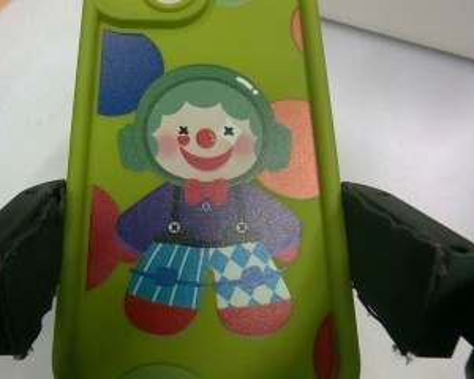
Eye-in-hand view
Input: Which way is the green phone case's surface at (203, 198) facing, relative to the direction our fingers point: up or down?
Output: up
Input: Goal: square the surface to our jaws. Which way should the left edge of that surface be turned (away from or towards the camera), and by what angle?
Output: 0 degrees
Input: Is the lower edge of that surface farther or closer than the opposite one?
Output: closer
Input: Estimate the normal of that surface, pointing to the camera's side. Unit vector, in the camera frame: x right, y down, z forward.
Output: (0.19, -0.24, -0.95)
